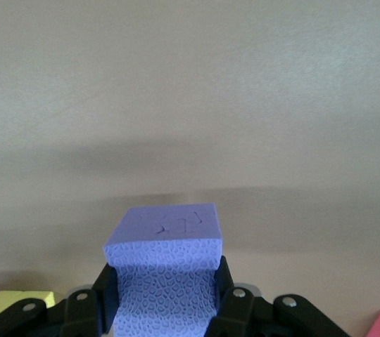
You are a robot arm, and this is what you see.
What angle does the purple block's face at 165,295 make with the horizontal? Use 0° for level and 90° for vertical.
15°
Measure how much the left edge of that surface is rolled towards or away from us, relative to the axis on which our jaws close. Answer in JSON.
{"direction": "away", "degrees": 4}
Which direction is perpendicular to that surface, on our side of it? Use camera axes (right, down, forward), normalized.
x=-0.05, y=-0.08, z=-1.00
